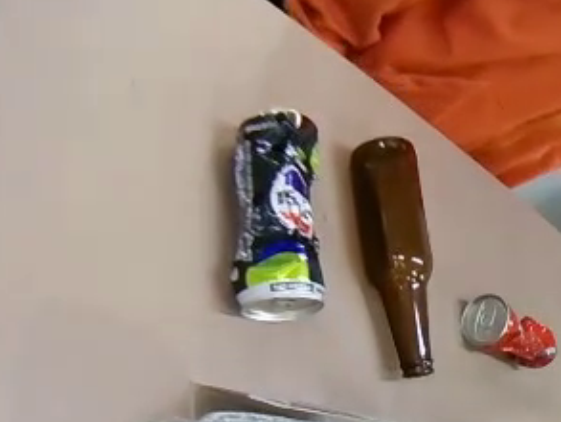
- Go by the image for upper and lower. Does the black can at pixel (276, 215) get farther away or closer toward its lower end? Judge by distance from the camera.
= Closer
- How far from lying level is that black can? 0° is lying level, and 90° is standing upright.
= 2°
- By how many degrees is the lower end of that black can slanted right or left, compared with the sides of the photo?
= 0°
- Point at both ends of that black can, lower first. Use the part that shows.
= (279, 321) and (279, 110)
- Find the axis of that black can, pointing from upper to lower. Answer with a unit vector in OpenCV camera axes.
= (0.02, 0.93, -0.37)
